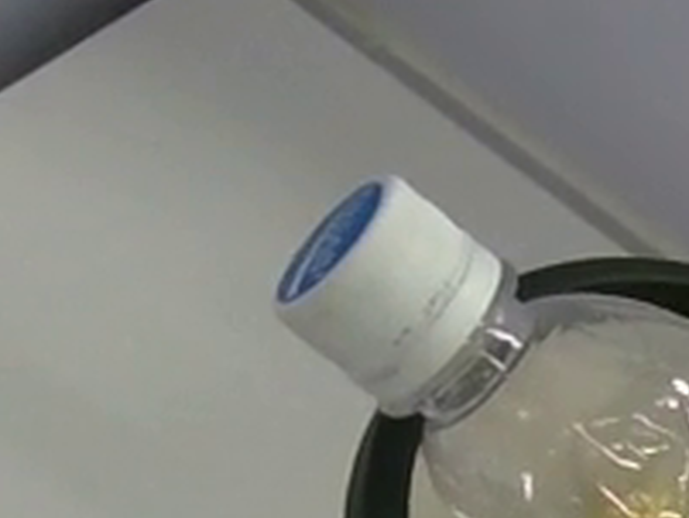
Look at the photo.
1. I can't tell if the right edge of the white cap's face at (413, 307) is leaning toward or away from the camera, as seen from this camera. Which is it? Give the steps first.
Normal (right, down, forward): (0.39, 0.33, -0.86)
Result: away
